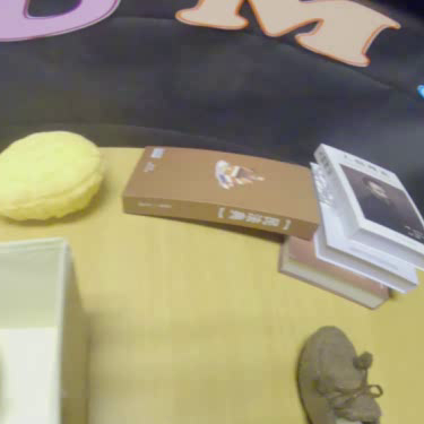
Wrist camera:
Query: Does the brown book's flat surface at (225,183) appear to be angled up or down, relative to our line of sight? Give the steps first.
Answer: Normal (right, down, forward): [0.12, -0.75, -0.65]
Result: Up
